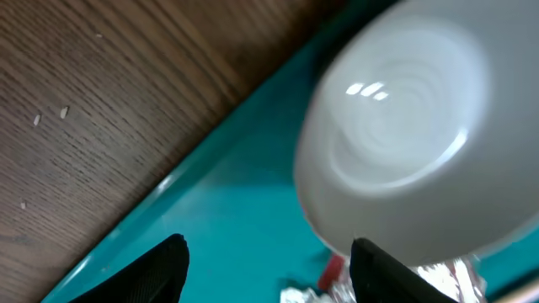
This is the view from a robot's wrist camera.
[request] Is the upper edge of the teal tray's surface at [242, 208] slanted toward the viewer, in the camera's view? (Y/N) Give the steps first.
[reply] Normal (right, down, forward): [0.08, 0.44, -0.89]
Result: Y
